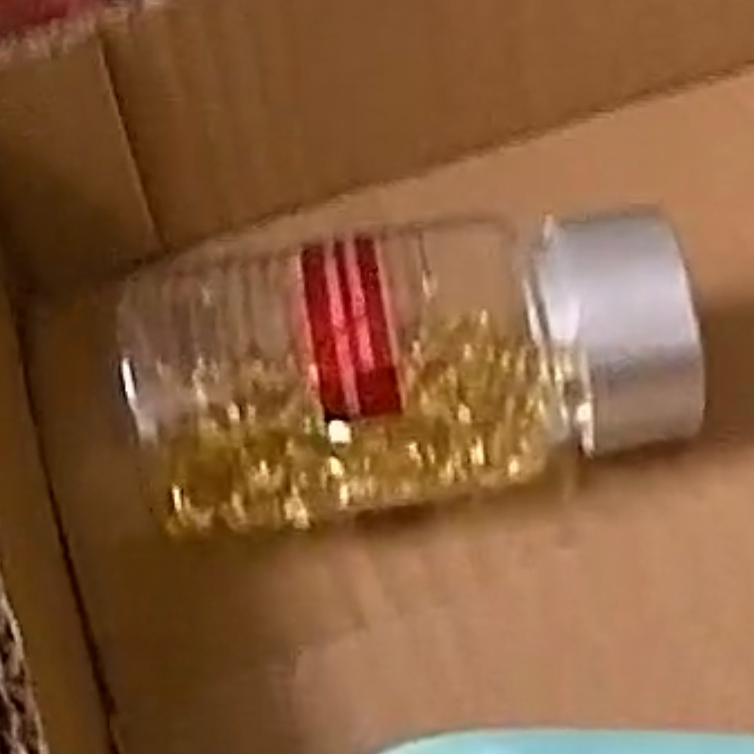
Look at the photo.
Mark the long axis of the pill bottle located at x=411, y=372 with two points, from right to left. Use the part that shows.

x=698, y=329 and x=124, y=416

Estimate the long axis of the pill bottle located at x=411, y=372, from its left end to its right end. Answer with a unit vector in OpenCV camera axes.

(0.99, -0.15, 0.00)

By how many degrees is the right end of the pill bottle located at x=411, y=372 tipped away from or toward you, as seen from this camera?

away by 1 degree

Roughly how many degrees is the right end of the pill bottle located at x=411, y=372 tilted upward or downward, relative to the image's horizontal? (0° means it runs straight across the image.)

up by 9 degrees

